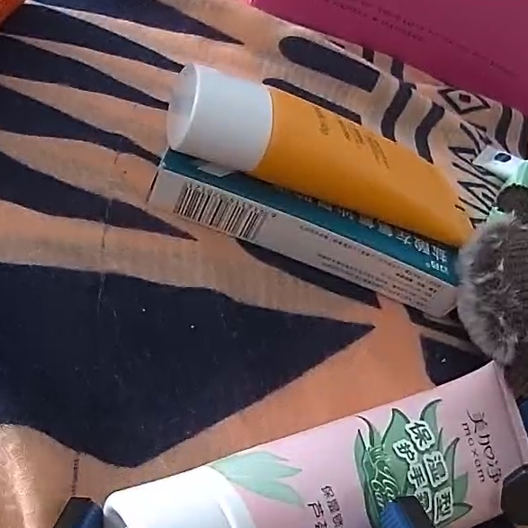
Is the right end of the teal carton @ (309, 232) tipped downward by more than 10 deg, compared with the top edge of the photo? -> yes
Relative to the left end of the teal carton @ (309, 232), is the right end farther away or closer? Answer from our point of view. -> farther away
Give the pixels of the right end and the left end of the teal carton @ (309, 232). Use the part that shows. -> (462, 294) and (154, 179)
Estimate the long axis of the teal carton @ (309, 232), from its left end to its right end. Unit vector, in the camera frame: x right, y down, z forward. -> (0.92, 0.31, 0.24)
